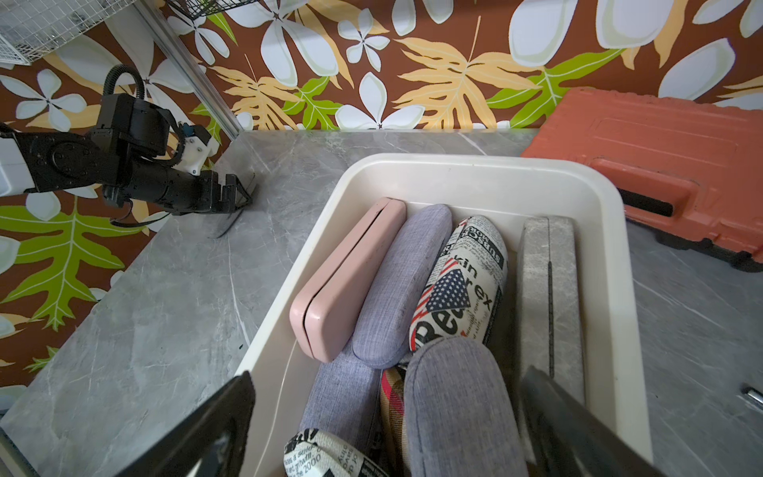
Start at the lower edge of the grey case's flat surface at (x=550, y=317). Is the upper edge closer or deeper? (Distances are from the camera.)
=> Deeper
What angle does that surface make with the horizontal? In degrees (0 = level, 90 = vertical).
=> 3 deg
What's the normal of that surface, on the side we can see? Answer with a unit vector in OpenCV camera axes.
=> [-0.30, -0.54, -0.78]
